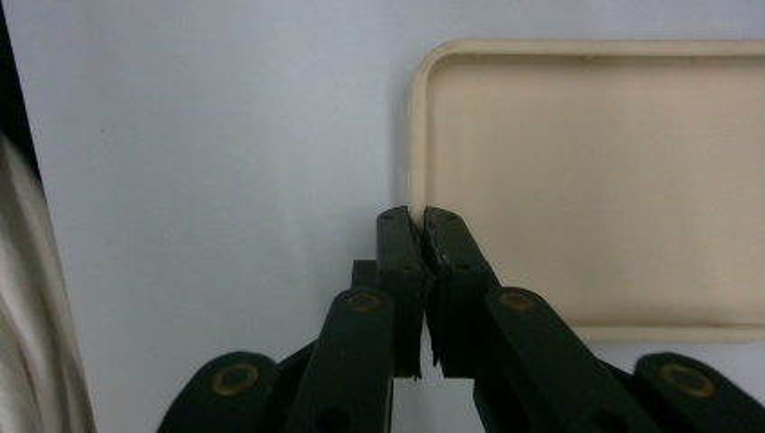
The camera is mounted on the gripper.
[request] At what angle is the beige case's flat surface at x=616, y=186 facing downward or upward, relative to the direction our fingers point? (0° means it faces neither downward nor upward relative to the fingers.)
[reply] 17° upward
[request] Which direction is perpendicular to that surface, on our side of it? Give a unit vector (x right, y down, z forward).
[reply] x=0.02, y=0.02, z=-1.00
